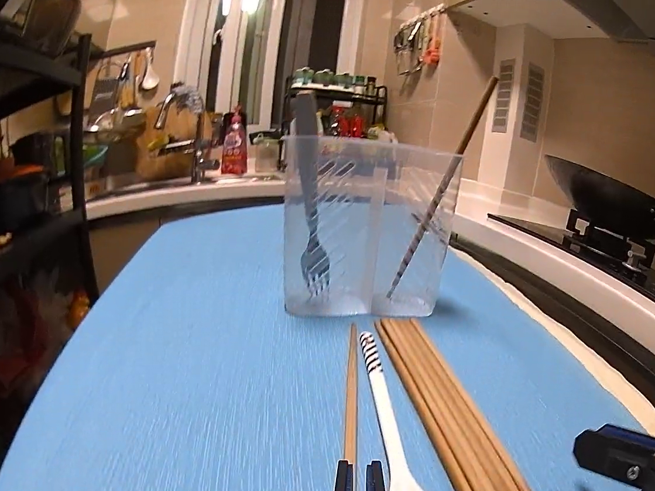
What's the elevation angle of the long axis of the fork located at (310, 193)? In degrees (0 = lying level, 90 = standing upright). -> 83 deg
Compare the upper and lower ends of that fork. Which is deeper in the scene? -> The lower end
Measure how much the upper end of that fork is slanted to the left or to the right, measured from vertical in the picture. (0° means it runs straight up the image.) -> 3 deg to the left
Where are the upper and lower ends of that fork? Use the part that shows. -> (305, 92) and (317, 295)
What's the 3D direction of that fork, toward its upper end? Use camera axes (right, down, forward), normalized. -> (-0.06, -0.95, -0.30)
